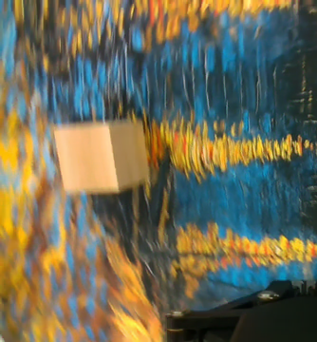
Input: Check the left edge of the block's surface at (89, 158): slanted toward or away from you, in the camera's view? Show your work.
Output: Normal (right, down, forward): x=-0.45, y=0.18, z=-0.87
Result: away
